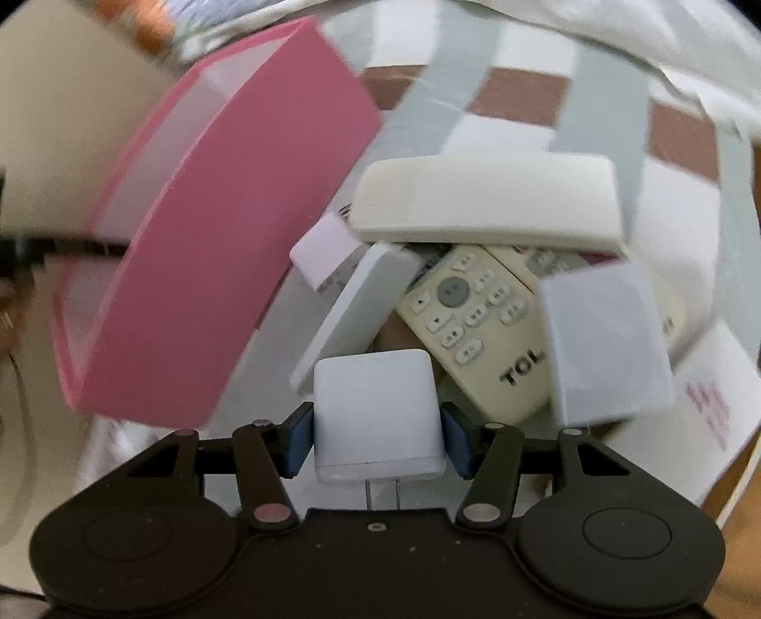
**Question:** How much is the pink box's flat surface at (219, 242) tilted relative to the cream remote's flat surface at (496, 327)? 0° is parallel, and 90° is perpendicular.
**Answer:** 90°

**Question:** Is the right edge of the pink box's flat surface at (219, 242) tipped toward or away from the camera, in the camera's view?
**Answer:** away

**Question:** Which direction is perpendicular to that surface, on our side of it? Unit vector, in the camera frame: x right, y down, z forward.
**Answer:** x=0.79, y=0.35, z=-0.51

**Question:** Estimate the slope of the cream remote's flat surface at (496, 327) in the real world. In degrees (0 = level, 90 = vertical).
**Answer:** 2°

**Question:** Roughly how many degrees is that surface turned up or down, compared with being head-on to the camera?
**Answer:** 13° up

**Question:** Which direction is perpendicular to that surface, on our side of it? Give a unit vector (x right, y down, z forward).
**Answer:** x=-0.43, y=-0.27, z=-0.86

